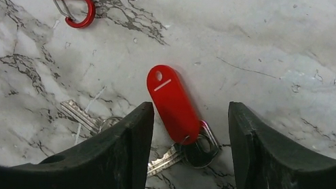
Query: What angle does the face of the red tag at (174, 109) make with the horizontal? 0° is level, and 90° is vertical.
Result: 2 degrees
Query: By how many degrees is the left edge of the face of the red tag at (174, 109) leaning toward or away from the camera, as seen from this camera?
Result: 17 degrees away from the camera
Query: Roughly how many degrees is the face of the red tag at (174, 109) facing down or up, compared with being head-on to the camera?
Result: 6 degrees down
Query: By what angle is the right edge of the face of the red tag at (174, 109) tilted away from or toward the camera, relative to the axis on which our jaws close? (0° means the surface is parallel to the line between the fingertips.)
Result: 12 degrees toward the camera
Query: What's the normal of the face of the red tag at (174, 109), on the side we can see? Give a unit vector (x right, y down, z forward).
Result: [-0.31, 0.05, -0.95]
